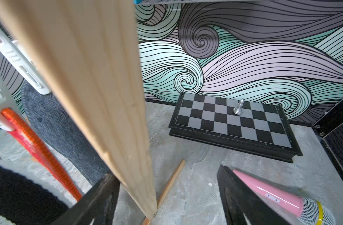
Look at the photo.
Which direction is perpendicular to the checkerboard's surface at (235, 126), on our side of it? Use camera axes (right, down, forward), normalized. [-0.05, -0.70, -0.72]
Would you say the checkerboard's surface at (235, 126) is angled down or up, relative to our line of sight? Up
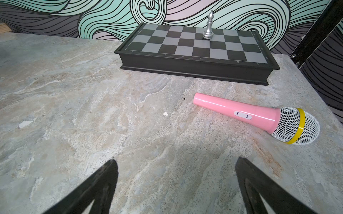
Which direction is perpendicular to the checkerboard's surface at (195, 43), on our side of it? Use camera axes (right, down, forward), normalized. [-0.02, -0.63, -0.78]
